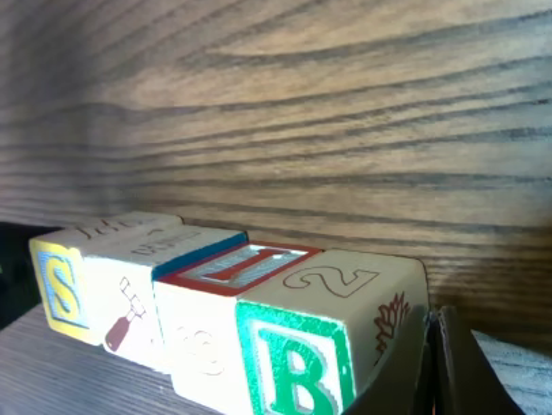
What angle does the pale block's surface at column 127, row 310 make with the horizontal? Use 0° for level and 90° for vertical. 2°
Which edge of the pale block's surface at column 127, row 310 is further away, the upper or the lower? lower
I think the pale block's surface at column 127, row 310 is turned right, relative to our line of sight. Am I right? no
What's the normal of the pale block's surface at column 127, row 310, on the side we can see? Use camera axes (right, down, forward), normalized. x=-0.69, y=0.24, z=-0.68
